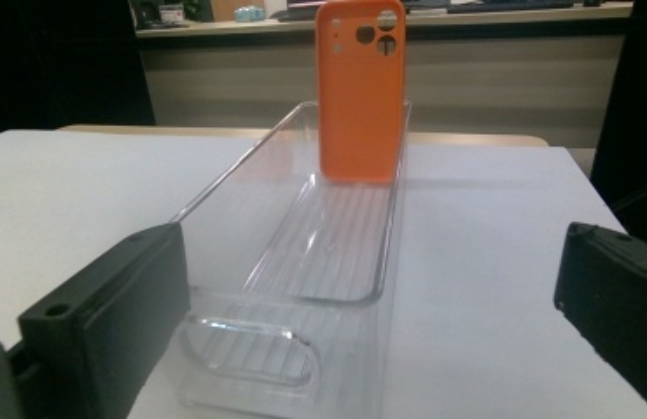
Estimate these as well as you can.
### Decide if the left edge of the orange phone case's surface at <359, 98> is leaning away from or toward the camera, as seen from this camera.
away from the camera

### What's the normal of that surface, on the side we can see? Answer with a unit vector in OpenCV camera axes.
x=-0.23, y=0.29, z=-0.93

